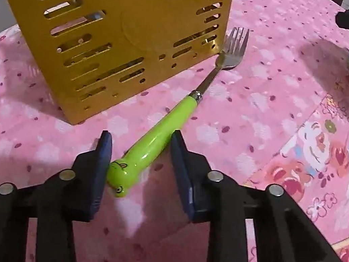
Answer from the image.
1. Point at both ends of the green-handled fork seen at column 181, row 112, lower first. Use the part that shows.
column 108, row 188 and column 249, row 30
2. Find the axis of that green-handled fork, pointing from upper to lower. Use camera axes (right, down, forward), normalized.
x=-0.57, y=0.65, z=-0.50
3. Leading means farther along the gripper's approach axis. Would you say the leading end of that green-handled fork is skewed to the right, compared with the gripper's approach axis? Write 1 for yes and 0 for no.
1
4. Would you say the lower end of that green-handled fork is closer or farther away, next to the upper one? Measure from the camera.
Closer
